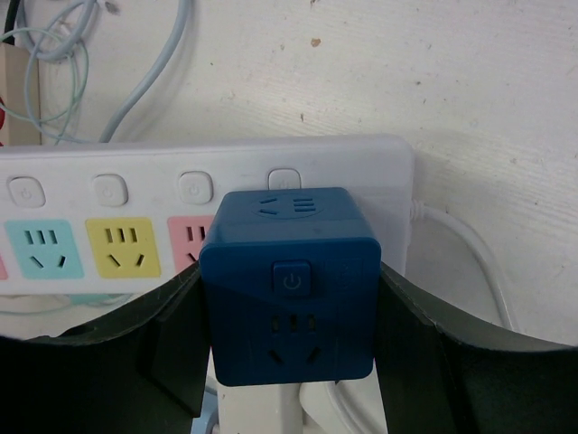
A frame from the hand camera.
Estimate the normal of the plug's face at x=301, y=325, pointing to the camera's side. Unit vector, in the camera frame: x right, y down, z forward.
x=0.02, y=0.28, z=-0.96
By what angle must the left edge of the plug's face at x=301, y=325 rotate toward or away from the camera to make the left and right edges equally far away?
turn it 4 deg away from the camera
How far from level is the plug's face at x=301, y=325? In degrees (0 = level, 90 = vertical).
31 deg
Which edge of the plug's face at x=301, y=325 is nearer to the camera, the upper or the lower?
upper
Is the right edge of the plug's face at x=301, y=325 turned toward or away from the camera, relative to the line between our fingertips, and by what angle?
3 deg away
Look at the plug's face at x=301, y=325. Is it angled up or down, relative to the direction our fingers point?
up
